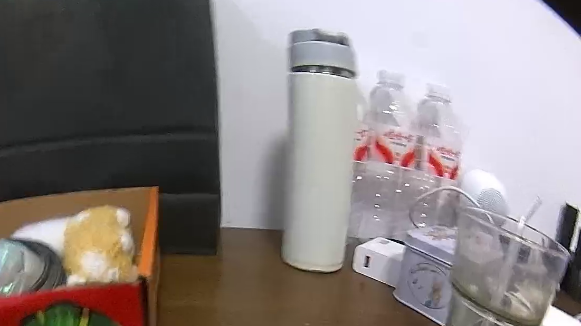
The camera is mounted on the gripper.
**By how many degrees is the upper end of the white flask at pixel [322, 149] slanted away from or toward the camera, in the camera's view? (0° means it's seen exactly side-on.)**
2 deg toward.

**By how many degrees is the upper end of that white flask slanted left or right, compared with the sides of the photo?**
3 deg right.

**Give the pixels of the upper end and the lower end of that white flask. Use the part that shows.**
[323, 29] and [310, 272]

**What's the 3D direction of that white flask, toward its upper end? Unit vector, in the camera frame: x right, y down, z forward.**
x=0.08, y=-0.99, z=-0.08

